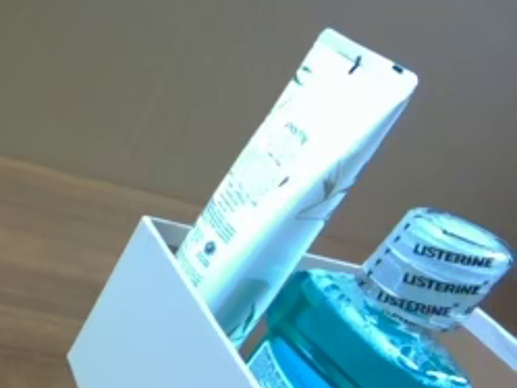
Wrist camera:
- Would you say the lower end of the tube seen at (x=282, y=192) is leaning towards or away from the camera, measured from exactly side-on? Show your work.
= Ends: lower (x=196, y=322); upper (x=379, y=45)
Axis, upper to lower (right, down, forward): x=-0.48, y=0.86, z=0.19
Result: Away.
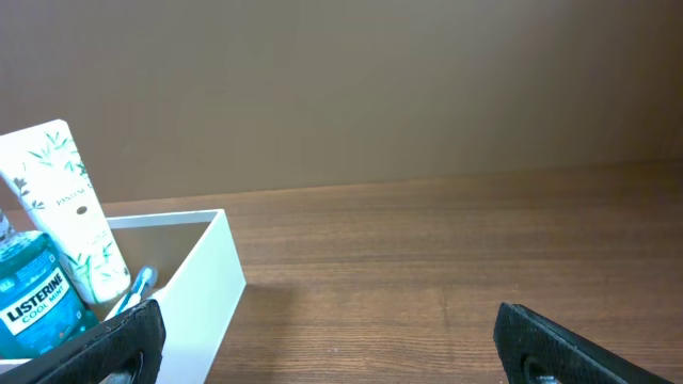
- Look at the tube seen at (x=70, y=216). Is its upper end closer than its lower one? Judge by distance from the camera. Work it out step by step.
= Ends: upper (x=25, y=126); lower (x=111, y=299)
Axis, lower to upper (right, down, forward): x=-0.18, y=-0.92, z=-0.34
Result: Yes.
